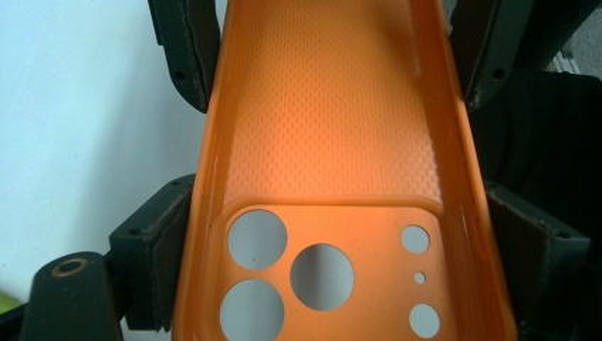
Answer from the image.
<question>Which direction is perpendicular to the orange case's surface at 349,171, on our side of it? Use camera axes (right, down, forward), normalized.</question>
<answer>x=0.01, y=-0.35, z=-0.94</answer>
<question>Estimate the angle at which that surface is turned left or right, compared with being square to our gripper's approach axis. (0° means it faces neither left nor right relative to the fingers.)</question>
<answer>Right by 1°.</answer>
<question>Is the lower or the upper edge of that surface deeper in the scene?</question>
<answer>The upper edge.</answer>
